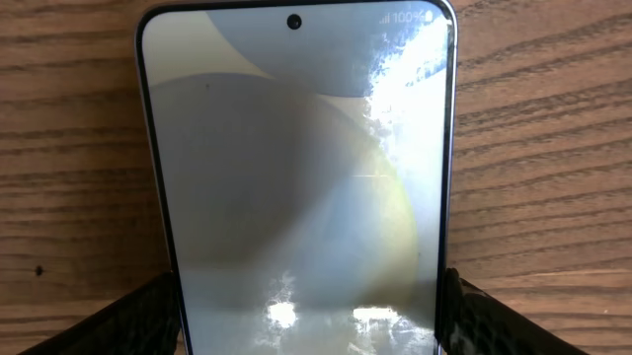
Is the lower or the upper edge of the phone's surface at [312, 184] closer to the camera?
Upper.
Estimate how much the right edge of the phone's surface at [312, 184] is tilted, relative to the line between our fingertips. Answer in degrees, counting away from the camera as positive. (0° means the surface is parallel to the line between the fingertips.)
1
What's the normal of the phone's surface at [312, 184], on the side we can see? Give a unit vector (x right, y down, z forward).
[0.01, 0.23, -0.97]
